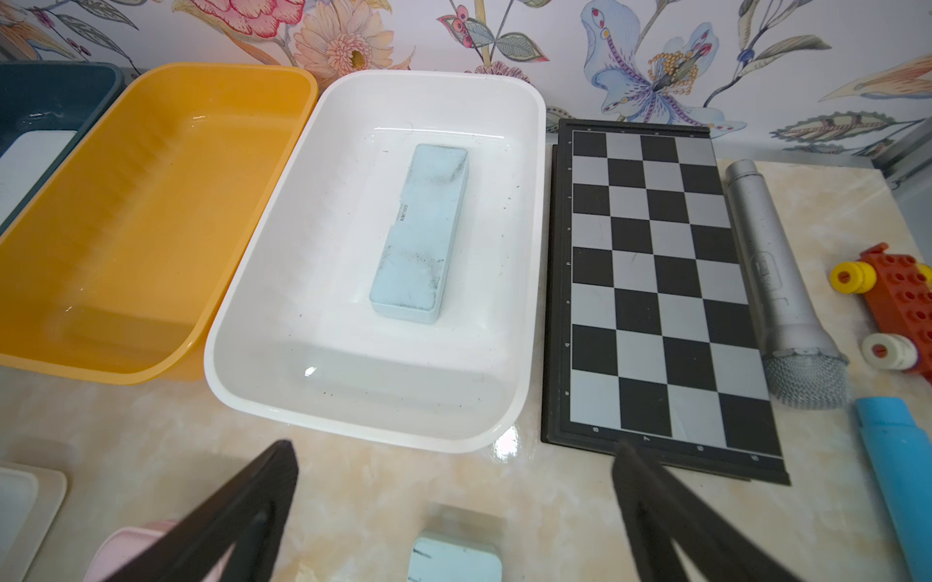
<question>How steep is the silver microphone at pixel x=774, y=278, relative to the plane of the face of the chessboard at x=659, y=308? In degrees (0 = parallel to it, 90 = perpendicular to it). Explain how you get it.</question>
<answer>Ends: upper x=737, y=161; lower x=815, y=409
Axis, lower to upper (right, down, forward): x=0.18, y=-0.86, z=0.47
Other normal: x=-0.05, y=-0.42, z=-0.91
Result: 5 degrees.</answer>
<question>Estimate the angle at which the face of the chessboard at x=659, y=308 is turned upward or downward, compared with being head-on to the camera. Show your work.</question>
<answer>Normal (right, down, forward): x=-0.05, y=-0.42, z=-0.91
Result: Upward by 25 degrees.</answer>
